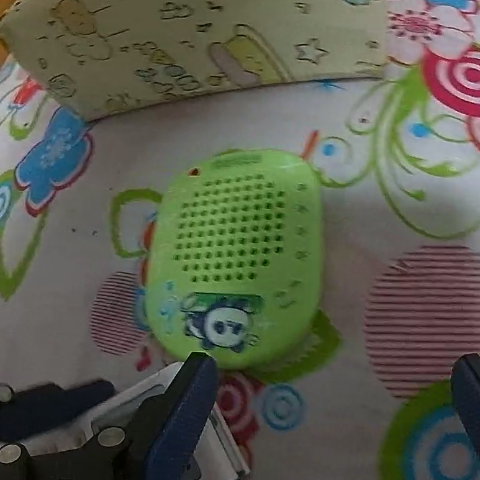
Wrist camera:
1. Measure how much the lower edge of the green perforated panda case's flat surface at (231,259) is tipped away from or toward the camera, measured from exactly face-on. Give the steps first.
Normal (right, down, forward): [-0.36, -0.40, -0.84]
Result: 22° toward.
